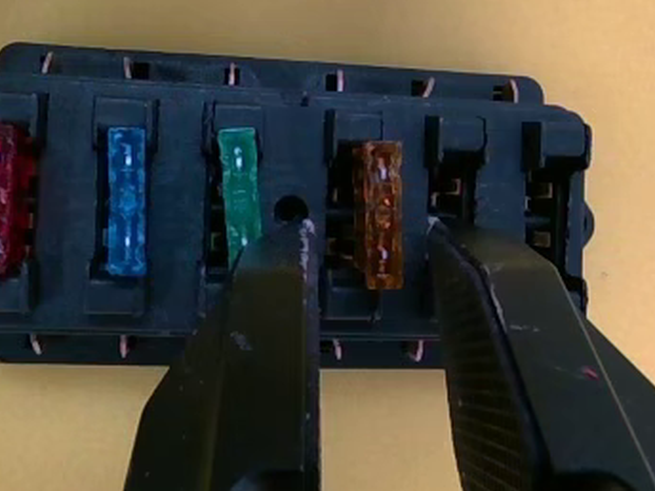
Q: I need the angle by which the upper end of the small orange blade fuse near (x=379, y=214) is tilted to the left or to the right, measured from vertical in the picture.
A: 1° left
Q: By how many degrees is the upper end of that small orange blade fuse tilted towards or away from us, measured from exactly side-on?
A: 6° away
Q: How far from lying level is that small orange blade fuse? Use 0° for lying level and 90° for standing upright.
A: 8°
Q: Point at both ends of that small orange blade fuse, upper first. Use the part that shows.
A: (x=377, y=141) and (x=380, y=289)
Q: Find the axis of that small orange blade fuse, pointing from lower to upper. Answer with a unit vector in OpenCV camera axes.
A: [-0.01, -1.00, 0.07]
